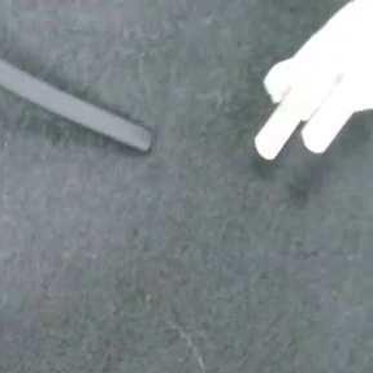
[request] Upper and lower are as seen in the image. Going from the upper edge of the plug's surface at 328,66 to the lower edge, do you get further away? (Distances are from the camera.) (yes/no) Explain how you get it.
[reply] Normal (right, down, forward): x=-0.21, y=-0.61, z=-0.76
Result: No
